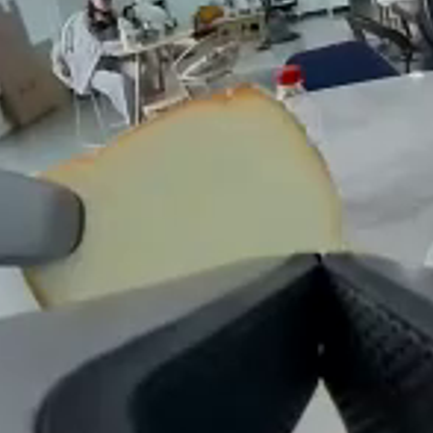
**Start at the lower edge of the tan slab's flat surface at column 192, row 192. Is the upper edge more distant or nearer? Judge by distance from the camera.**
More distant.

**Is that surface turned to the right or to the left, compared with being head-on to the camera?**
Right.

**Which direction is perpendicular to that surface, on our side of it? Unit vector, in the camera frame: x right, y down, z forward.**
[0.34, -0.23, -0.91]

